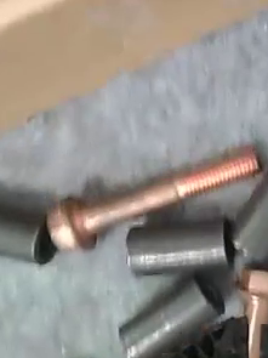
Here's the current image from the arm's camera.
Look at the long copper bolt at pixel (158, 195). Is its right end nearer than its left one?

Yes

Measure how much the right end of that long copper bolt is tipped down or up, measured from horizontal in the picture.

20 deg up

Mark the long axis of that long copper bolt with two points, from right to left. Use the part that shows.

(259, 159) and (50, 233)

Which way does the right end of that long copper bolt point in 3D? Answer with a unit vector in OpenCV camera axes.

x=0.91, y=-0.35, z=-0.23

